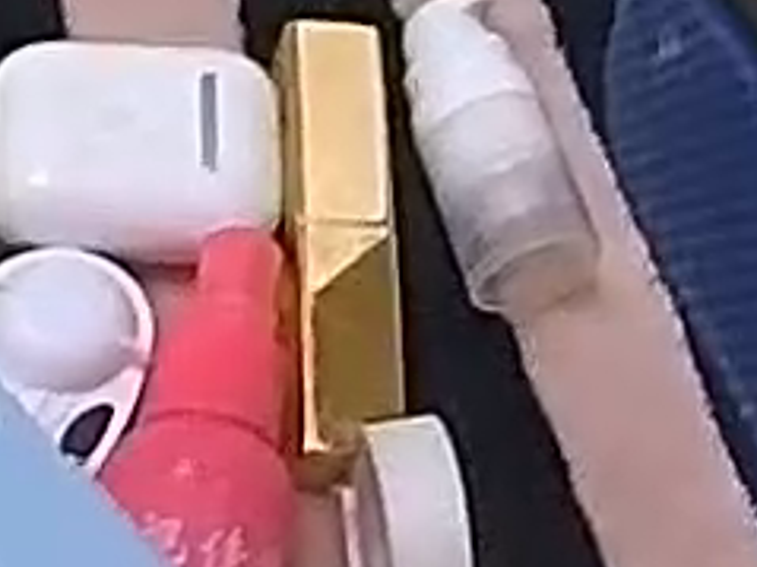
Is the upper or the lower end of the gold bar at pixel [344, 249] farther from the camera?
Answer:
Upper
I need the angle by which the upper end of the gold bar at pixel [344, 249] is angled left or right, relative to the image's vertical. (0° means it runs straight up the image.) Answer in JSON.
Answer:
{"direction": "left", "degrees": 5}
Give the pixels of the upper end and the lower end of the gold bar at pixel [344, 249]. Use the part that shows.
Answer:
[322, 17] and [361, 479]
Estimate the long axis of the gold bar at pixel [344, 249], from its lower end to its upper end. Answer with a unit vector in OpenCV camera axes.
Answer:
[-0.10, -0.87, 0.48]
